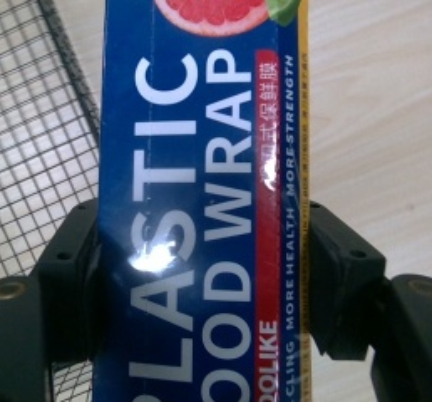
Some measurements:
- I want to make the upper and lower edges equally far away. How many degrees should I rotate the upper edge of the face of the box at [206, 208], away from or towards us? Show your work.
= Normal (right, down, forward): [-0.02, -0.06, -1.00]
Result: turn it towards us by 2°
